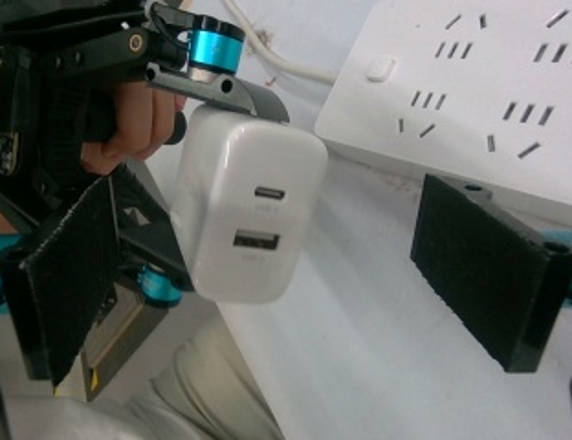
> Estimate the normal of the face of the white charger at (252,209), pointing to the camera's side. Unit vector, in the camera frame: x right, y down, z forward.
x=0.26, y=0.32, z=-0.91
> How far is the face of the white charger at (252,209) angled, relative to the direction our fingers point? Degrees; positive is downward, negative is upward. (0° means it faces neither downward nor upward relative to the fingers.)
2
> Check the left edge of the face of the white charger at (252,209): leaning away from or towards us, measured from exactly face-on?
towards
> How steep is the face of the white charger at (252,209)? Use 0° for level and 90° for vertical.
66°
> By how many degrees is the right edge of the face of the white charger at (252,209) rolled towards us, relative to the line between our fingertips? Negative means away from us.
-8
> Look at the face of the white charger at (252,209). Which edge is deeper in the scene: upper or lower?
lower
